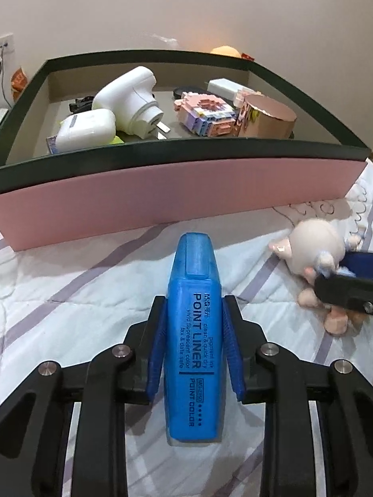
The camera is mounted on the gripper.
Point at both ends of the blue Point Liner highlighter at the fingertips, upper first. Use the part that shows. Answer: (195, 233) and (193, 441)
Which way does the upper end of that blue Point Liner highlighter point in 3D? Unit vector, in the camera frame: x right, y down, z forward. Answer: (0.02, -0.90, 0.44)
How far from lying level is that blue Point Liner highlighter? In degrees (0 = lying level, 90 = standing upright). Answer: 8 degrees
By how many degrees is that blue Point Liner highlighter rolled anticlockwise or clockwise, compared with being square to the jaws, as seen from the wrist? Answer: clockwise by 1 degree
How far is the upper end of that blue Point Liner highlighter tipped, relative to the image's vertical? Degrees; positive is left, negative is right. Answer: -1
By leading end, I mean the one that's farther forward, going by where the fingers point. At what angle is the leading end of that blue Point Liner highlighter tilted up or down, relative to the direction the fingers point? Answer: up by 47 degrees
